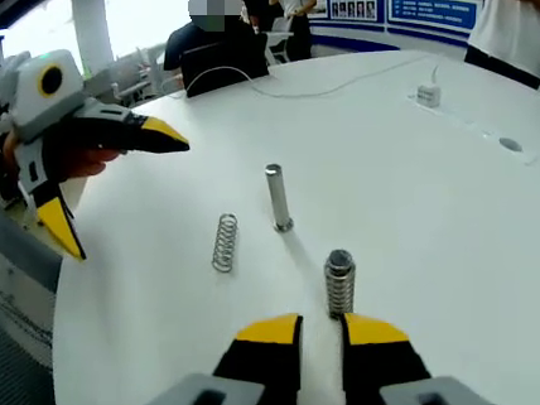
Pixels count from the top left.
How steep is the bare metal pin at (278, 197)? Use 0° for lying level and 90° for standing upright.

90°.

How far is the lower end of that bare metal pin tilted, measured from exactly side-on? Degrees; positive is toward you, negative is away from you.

-40

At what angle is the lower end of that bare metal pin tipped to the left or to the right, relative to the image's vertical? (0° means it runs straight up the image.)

To the right by 11°.

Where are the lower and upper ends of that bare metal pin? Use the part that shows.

(285, 231) and (272, 163)

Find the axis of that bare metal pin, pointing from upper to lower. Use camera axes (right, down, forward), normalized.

[0.16, 0.75, 0.64]

